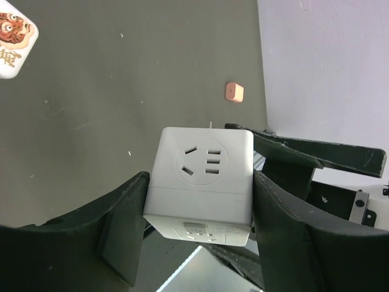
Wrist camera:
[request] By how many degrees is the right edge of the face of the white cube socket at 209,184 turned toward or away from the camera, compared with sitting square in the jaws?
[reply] toward the camera by 5°
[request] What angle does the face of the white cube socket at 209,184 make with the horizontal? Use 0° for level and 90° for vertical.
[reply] 66°
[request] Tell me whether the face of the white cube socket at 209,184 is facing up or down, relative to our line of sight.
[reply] up
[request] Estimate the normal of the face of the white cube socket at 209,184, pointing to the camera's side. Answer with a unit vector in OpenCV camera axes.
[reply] [-0.12, -0.54, -0.84]
